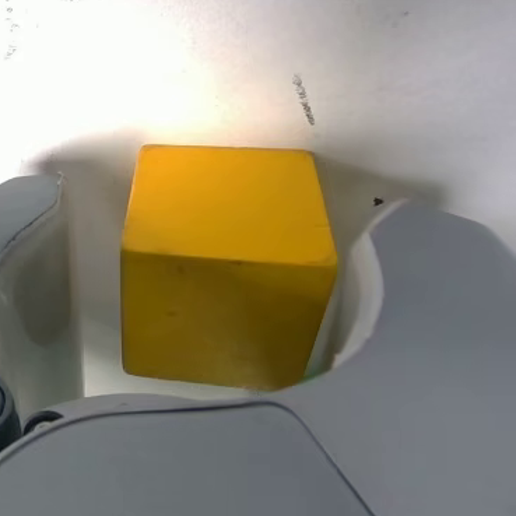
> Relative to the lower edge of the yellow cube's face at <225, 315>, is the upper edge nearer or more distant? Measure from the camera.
nearer
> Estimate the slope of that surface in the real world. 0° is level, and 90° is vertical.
6 degrees
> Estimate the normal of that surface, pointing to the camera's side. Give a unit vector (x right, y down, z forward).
x=0.04, y=0.60, z=-0.80
